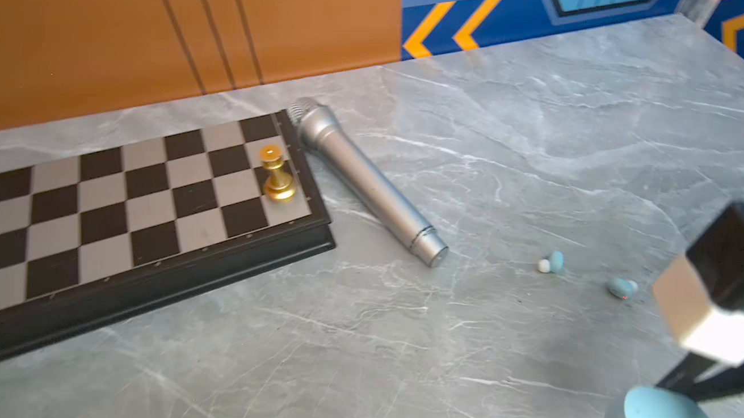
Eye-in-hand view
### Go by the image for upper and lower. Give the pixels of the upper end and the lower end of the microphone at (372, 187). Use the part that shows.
(293, 102) and (441, 261)

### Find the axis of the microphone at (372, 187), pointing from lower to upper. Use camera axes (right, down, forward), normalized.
x=-0.61, y=-0.63, z=0.49

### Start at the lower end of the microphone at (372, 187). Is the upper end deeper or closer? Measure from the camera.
Deeper

